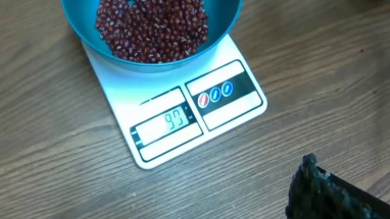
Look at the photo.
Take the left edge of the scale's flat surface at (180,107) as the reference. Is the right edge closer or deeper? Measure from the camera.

Deeper.

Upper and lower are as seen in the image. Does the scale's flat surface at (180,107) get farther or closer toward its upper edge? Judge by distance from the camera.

Farther.

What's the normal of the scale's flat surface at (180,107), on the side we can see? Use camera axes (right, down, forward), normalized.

x=0.19, y=-0.14, z=-0.97

